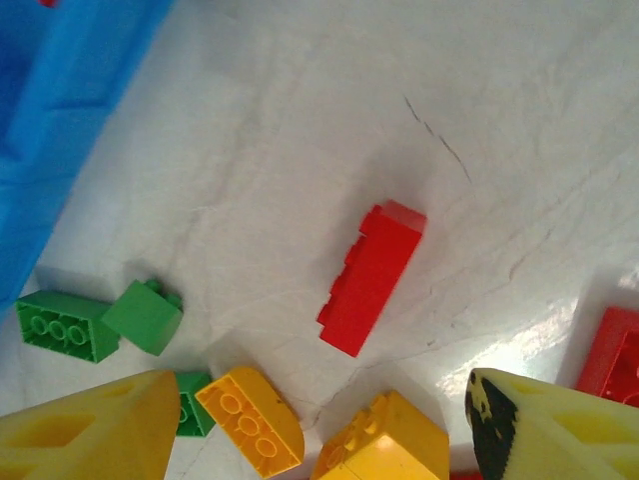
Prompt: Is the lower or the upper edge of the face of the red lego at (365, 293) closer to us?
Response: The upper edge.

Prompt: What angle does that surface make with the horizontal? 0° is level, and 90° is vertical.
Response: 3 degrees.

